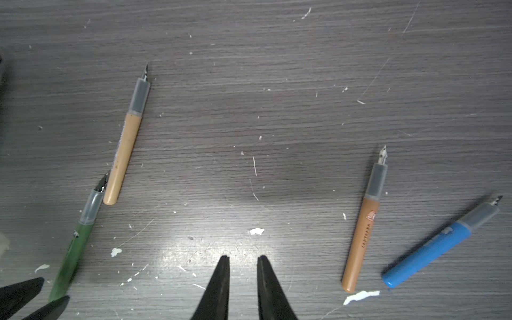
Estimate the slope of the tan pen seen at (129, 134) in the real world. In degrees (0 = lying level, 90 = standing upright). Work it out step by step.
Ends: lower (109, 205); upper (148, 65)
Axis, upper to lower (right, down, forward): x=-0.30, y=0.95, z=0.00
Up: x=0.03, y=0.02, z=-1.00
Result: 1°
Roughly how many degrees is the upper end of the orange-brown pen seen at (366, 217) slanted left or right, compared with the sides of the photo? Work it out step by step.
Ends: upper (385, 146); lower (346, 292)
Result: 15° right
